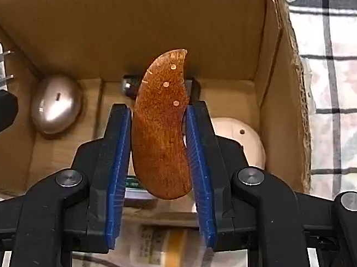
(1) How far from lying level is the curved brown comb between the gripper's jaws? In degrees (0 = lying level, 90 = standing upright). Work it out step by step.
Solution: Ends: upper column 162, row 48; lower column 160, row 200
Axis, lower to upper (right, down, forward): [0.01, -0.98, -0.21]
Up: [-0.11, -0.29, -0.95]
Result: 29°.
